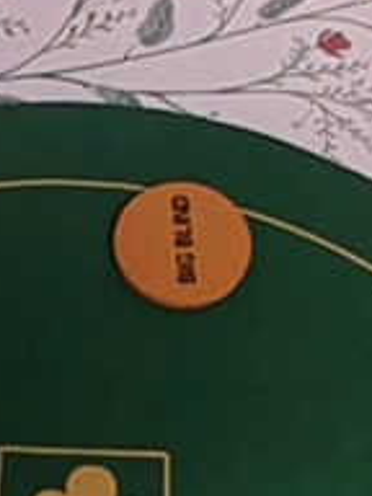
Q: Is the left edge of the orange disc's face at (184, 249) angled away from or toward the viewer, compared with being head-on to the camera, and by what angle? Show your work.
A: Normal (right, down, forward): [0.09, -0.45, -0.89]
Result: Toward by 5°.
